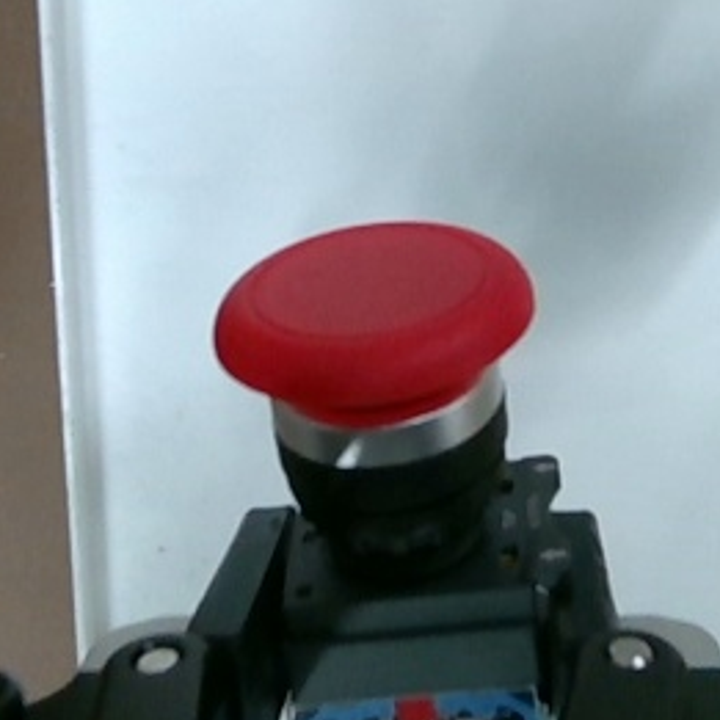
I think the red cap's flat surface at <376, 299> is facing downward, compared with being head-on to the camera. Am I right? no
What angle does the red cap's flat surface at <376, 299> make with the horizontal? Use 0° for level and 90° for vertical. 88°
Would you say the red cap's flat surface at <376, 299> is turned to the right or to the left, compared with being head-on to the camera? left
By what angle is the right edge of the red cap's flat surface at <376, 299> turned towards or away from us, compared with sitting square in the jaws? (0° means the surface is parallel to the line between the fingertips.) 2° towards
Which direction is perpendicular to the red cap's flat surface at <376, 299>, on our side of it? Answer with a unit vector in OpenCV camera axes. (-0.10, -0.82, -0.56)
